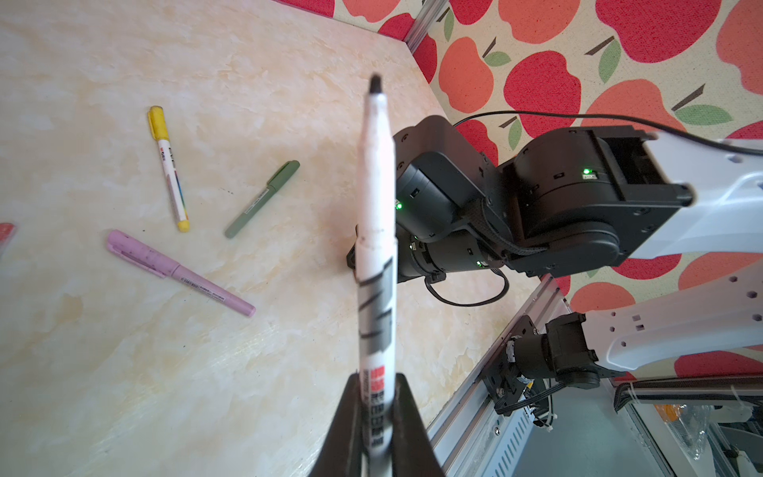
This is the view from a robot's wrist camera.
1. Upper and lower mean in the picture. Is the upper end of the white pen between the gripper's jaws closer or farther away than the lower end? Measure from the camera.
Closer
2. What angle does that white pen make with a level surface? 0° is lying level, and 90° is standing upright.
36°
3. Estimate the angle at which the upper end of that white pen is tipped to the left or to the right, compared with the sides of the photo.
0°
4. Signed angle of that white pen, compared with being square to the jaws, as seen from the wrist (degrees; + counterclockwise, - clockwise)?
0
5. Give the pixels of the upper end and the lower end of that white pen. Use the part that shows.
column 376, row 74 and column 377, row 476
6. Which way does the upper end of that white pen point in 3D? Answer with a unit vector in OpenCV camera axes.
(0.00, -0.96, -0.29)
